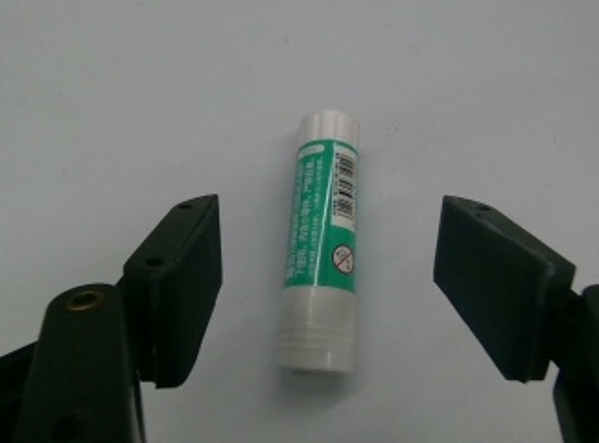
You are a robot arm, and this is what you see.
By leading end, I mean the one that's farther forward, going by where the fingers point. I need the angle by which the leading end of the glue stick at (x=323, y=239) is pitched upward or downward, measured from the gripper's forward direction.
Up by 50°

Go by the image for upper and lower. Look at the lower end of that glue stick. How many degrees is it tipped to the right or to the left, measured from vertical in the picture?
Left by 4°

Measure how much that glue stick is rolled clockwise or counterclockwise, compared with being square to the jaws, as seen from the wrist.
CW by 6°

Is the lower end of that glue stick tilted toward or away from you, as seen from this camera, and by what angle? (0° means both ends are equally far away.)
Toward by 22°

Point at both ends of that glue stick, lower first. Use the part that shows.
(x=313, y=370) and (x=332, y=111)

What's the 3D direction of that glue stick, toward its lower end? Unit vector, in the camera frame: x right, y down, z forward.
[-0.09, 0.92, -0.37]

